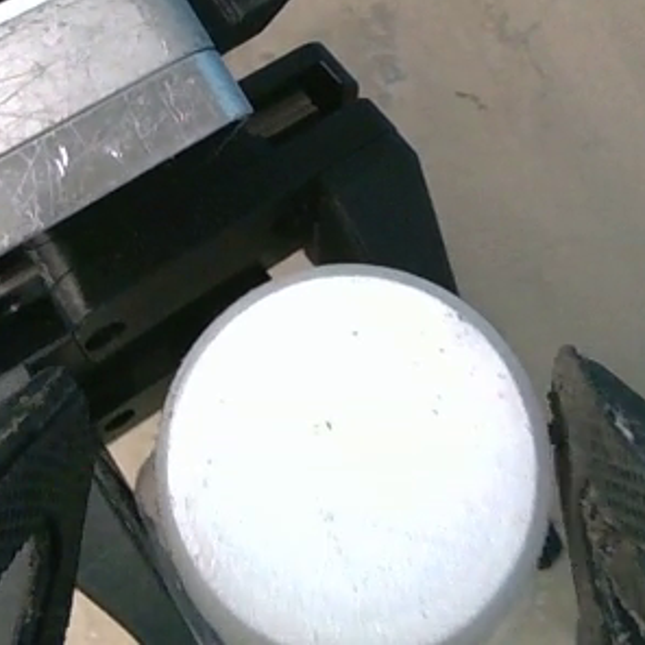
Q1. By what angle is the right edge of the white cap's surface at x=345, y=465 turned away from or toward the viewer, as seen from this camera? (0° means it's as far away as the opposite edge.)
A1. 0°

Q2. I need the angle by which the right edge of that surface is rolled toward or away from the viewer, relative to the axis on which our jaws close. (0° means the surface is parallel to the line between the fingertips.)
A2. 0°

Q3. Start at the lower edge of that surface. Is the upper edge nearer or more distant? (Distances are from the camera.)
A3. more distant

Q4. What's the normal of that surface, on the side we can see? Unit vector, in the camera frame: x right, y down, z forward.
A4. [-0.02, -0.30, -0.95]

